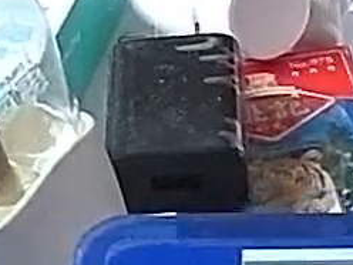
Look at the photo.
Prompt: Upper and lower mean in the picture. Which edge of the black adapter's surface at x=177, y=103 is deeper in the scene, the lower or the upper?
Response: The upper edge

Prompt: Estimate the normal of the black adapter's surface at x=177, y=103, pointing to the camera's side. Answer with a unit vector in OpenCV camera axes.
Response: (-0.08, -0.75, -0.66)

